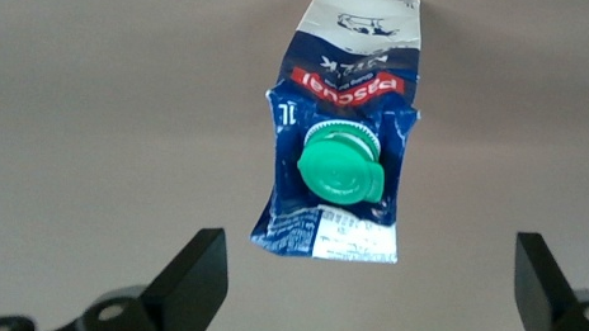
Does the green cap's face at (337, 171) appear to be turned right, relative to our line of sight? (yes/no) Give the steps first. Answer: Normal (right, down, forward): x=-0.38, y=0.57, z=-0.73
Result: no
